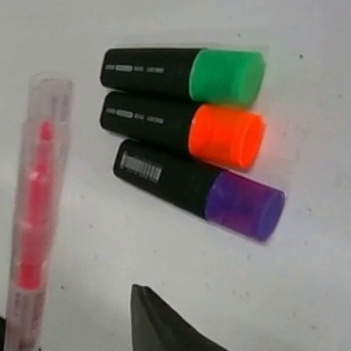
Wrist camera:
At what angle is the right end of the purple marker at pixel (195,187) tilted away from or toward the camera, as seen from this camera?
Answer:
38° toward.
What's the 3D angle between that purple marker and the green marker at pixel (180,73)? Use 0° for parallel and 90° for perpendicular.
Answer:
6°.
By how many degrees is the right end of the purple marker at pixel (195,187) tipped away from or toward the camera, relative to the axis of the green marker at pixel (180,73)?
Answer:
0°.
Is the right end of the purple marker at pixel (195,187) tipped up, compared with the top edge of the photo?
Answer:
No.
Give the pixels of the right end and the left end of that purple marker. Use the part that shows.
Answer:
(278,221) and (117,154)
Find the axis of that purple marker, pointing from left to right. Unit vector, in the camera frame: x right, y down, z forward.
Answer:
(0.71, 0.30, -0.63)
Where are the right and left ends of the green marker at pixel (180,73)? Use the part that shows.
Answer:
(262,79) and (101,68)
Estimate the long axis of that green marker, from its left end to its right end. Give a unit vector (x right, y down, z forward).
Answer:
(0.75, 0.20, -0.64)
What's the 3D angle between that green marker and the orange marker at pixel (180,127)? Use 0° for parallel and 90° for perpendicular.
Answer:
2°.
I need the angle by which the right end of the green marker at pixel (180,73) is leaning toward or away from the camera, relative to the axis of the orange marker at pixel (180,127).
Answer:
0°.
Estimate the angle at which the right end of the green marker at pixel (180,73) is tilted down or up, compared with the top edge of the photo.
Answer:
4° down.
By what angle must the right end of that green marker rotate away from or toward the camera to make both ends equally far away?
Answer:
Turn it 42° away from the camera.
